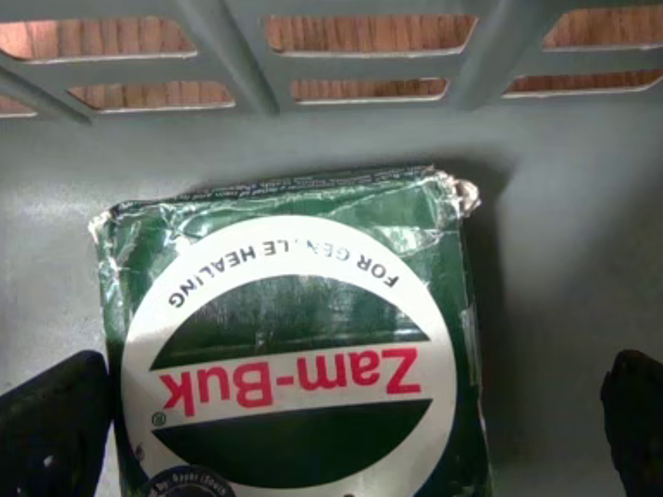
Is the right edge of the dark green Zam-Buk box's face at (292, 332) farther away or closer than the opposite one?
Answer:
Closer.
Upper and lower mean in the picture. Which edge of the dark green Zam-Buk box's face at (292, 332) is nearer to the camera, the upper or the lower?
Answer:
Upper.
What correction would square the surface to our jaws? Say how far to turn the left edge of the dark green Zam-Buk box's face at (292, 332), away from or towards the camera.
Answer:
Turn it 3 degrees towards the camera.
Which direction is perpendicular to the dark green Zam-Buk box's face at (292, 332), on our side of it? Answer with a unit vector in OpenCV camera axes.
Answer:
[-0.08, 0.07, -0.99]
